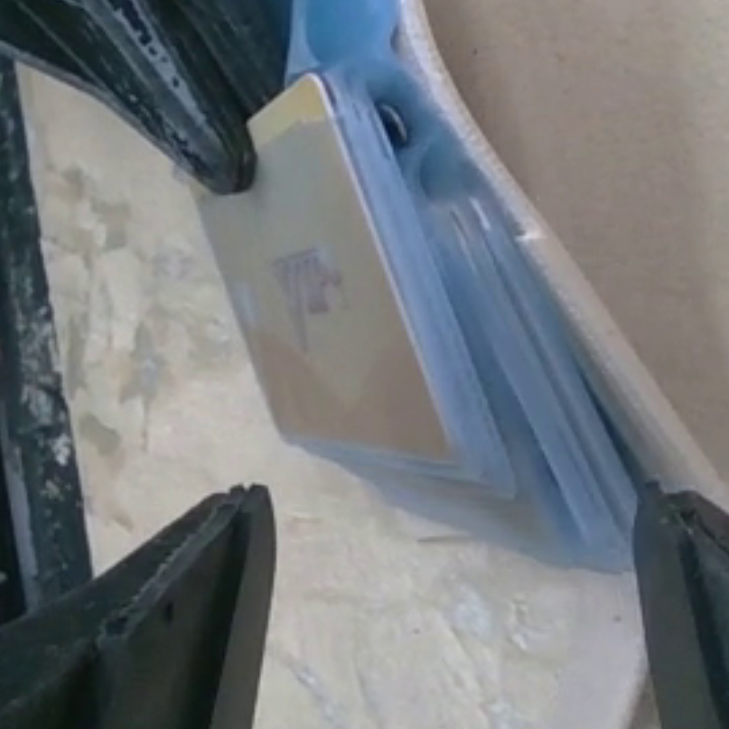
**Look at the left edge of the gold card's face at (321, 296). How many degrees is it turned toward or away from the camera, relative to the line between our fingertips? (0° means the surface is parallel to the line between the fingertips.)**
58 deg away

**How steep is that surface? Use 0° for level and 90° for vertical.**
40 deg

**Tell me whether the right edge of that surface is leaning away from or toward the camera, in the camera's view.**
toward

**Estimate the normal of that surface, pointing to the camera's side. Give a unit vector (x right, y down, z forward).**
[-0.87, 0.34, -0.34]

